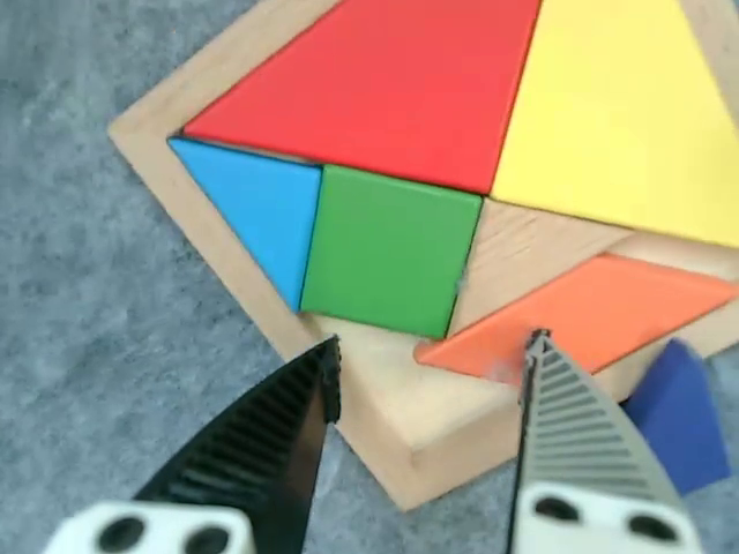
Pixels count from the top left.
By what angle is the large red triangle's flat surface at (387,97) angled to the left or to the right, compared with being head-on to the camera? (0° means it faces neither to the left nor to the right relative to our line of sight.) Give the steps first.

Normal (right, down, forward): (-0.07, 0.28, -0.96)
Result: 2° left

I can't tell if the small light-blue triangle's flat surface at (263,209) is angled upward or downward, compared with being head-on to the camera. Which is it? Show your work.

Normal (right, down, forward): (-0.07, 0.30, -0.95)
Result: down

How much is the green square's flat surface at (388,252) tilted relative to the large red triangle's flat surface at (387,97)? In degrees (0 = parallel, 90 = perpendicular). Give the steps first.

Normal (right, down, forward): (-0.08, 0.29, -0.95)
Other normal: (-0.07, 0.28, -0.96)
Result: 1°

